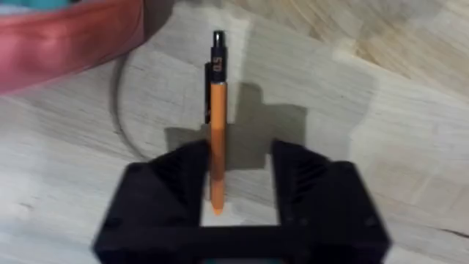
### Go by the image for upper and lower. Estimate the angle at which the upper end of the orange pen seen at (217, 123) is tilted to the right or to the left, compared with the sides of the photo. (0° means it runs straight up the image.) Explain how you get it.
Ends: upper (218, 31); lower (217, 214)
Result: 0 deg

